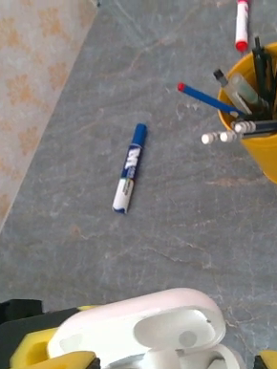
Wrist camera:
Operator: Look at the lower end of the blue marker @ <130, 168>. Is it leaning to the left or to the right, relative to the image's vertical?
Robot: left
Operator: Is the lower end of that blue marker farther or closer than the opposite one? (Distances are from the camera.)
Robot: closer
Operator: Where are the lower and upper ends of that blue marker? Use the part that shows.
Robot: <118, 212> and <143, 123>
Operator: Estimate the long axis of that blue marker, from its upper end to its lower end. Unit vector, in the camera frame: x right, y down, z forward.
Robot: x=-0.25, y=0.92, z=-0.29
